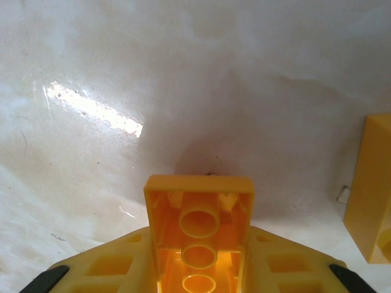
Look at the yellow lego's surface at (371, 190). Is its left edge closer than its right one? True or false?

False.

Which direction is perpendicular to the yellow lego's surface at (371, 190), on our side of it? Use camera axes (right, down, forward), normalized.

[-0.99, 0.07, 0.10]

